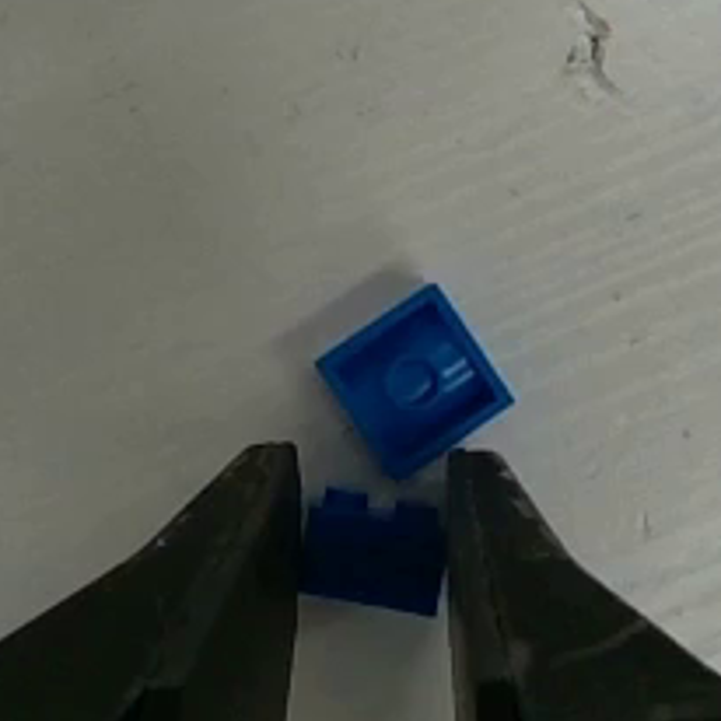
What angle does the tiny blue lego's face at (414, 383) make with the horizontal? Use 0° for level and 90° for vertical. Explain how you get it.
Normal (right, down, forward): [-0.08, -0.10, -0.99]
Up: [0.02, 0.02, -1.00]
Result: 8°
